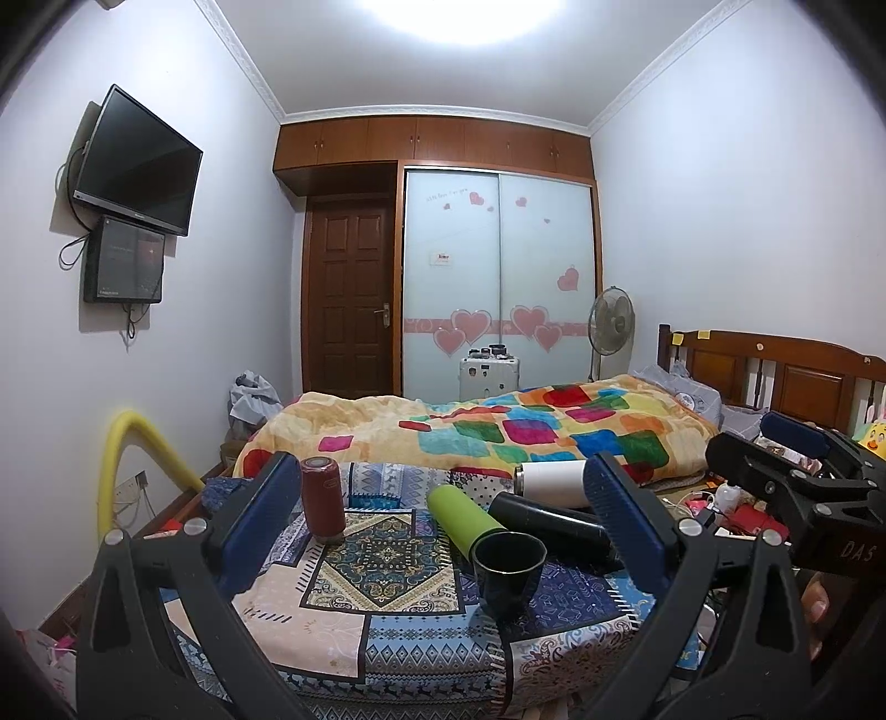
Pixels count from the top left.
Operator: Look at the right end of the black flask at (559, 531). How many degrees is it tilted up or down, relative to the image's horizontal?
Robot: 25° down
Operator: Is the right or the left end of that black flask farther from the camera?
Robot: The left end
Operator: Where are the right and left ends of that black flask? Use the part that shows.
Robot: (625, 560) and (493, 498)
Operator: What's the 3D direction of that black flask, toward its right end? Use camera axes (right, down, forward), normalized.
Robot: x=0.72, y=0.23, z=-0.65
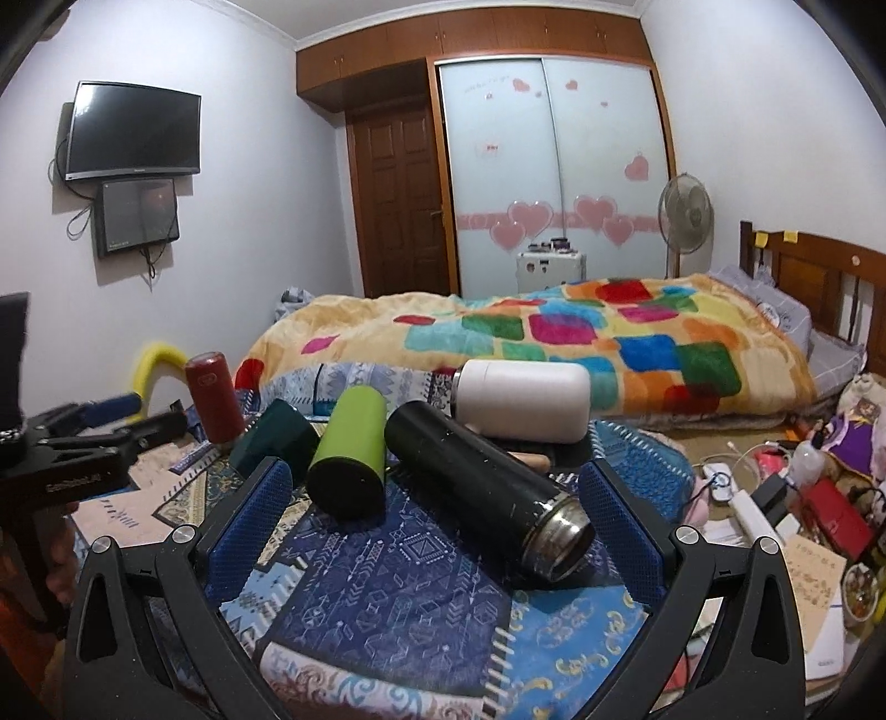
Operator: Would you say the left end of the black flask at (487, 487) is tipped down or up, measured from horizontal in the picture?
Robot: Up
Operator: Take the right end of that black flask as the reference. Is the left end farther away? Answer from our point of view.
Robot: Yes
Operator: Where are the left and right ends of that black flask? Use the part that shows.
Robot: (392, 413) and (585, 555)
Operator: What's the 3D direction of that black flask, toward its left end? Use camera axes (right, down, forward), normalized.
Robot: x=-0.57, y=-0.24, z=0.79
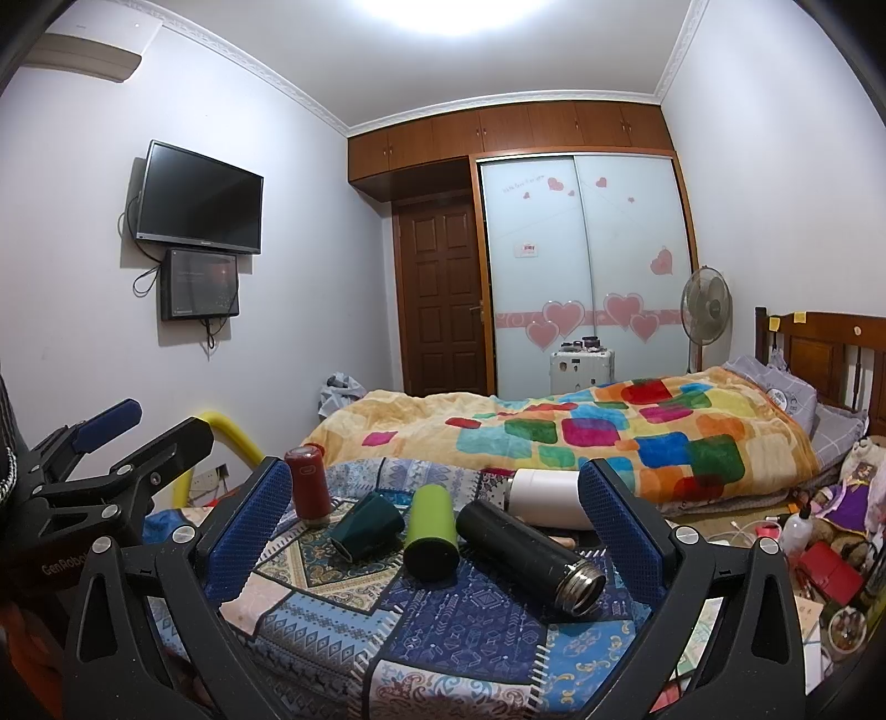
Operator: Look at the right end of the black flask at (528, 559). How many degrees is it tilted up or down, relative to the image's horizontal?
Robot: 36° down
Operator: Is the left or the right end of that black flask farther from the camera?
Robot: The left end
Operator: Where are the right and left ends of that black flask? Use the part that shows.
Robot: (594, 605) and (462, 509)
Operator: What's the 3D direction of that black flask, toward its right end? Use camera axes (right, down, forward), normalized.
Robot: x=0.49, y=0.09, z=-0.87
